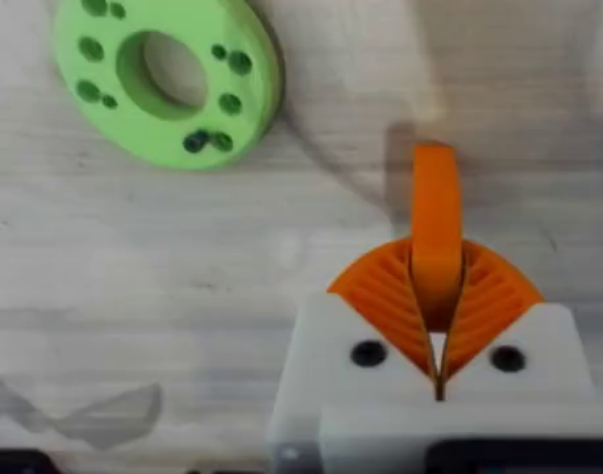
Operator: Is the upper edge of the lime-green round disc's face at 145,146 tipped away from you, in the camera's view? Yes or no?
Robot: No.
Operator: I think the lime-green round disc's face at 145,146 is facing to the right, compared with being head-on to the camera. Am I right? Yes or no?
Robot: No.
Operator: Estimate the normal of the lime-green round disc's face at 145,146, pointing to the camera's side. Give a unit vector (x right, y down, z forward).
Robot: [-0.23, 0.54, -0.81]
